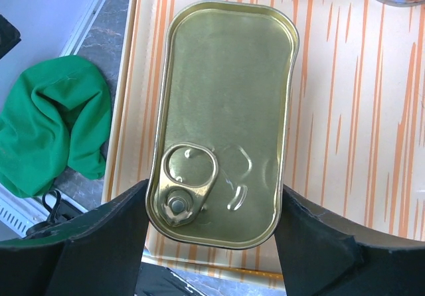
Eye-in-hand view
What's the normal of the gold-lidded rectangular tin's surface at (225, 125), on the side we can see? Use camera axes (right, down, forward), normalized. (-0.03, -0.09, -1.00)
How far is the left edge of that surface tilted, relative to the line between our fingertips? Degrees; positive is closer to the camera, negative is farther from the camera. -2
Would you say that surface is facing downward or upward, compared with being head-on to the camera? Upward.
